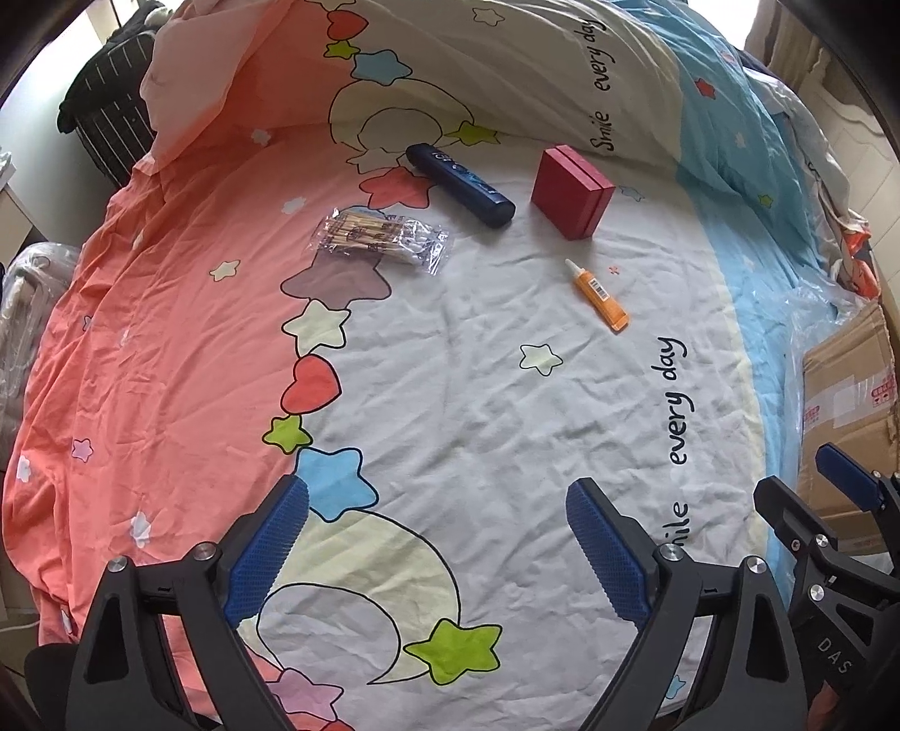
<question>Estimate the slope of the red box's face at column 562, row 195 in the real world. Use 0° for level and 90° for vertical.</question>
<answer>89°</answer>
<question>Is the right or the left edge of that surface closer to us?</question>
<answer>right</answer>
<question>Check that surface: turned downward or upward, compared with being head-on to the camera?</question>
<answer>down</answer>
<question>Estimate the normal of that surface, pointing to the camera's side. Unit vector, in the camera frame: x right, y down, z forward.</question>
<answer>x=-0.88, y=0.43, z=-0.23</answer>
